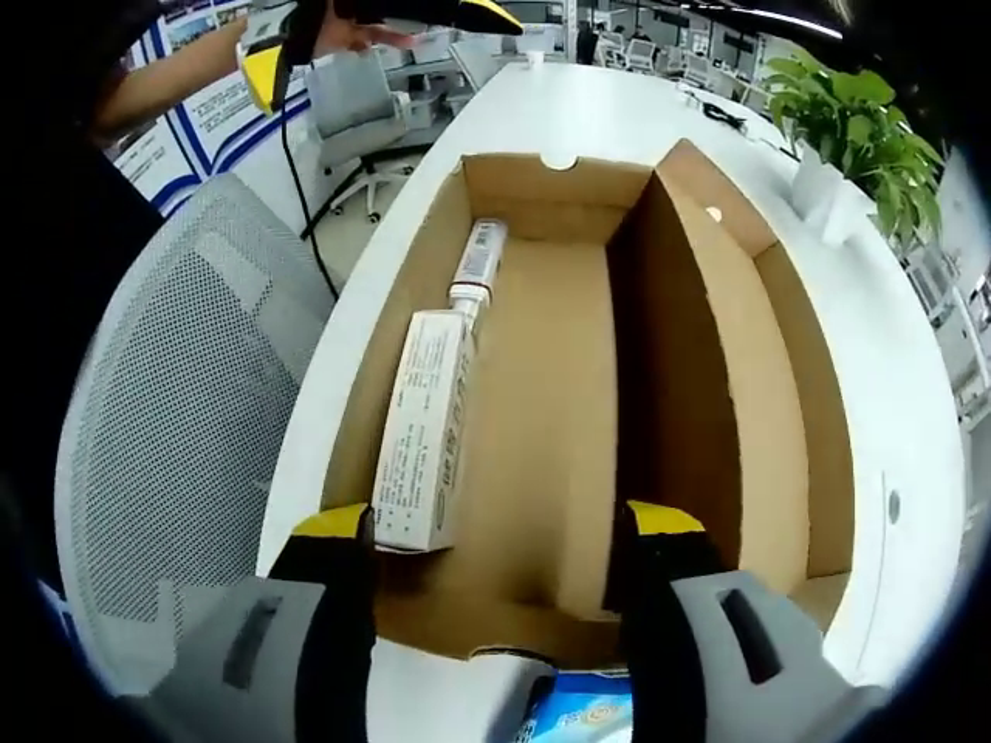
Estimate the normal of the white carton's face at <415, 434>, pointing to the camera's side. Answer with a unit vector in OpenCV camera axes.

[0.00, -0.43, -0.90]

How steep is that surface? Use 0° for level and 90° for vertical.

5°

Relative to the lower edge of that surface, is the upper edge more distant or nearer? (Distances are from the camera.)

More distant

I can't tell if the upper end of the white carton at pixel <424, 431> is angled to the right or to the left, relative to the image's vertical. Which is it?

Right

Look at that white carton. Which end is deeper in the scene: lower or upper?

Upper

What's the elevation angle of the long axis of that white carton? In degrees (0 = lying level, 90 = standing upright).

4°

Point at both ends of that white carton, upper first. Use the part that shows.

<444, 309> and <410, 552>

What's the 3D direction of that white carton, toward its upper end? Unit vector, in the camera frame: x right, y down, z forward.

[0.08, -0.91, 0.40]

